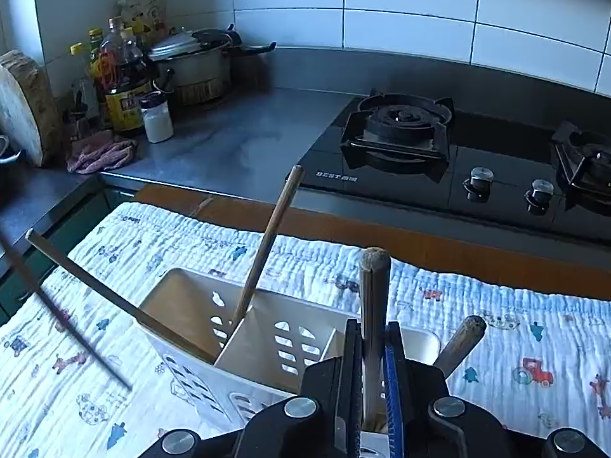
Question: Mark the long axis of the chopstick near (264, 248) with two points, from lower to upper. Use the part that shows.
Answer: (232, 333) and (299, 165)

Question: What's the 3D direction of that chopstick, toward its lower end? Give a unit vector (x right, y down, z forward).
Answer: (-0.38, 0.82, 0.43)

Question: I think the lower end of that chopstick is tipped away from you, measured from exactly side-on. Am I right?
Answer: yes

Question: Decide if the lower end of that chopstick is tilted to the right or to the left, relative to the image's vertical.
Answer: to the left

